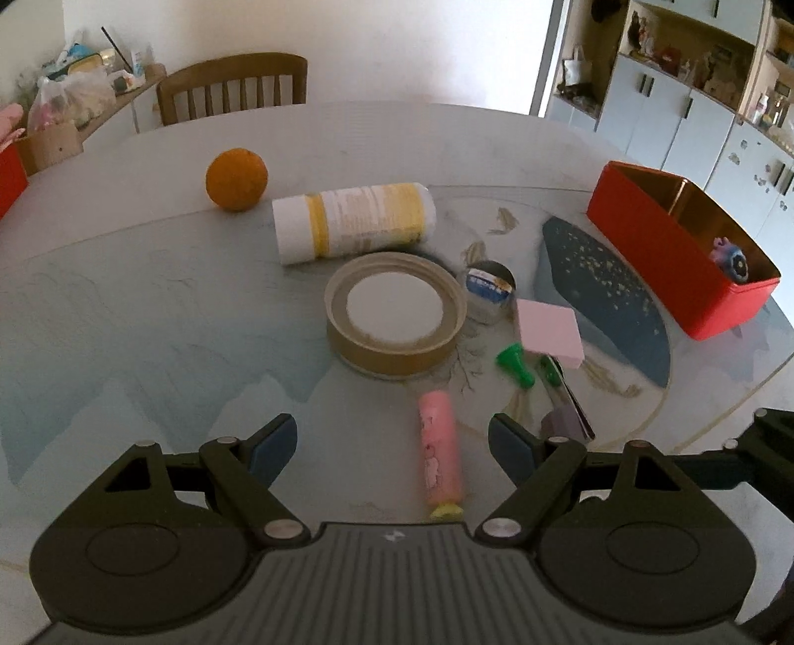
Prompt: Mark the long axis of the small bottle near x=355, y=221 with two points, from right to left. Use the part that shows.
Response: x=434, y=206 and x=276, y=239

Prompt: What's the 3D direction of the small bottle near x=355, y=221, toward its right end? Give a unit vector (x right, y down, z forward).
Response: (0.94, -0.26, 0.24)

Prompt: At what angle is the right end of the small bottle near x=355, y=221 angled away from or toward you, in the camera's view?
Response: Away by 12°.

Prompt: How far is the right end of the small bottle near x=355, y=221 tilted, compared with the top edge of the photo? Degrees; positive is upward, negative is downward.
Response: 12

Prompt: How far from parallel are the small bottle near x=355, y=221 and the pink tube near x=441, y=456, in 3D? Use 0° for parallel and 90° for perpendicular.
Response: 73°.

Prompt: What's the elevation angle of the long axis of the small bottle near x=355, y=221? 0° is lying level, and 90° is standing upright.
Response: 4°.

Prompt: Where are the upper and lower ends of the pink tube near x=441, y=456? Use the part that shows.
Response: x=434, y=391 and x=448, y=521

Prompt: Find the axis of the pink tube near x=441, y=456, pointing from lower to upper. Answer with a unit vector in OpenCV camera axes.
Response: (-0.06, -0.81, 0.58)

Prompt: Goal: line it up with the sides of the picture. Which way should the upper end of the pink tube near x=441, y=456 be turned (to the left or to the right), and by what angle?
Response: Turn it right by 6°.

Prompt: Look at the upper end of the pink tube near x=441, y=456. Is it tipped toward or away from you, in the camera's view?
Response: Away.

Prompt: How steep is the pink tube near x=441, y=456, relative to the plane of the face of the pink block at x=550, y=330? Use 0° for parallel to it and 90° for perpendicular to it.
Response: 3°.

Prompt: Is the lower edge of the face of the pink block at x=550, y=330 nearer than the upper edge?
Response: Yep.

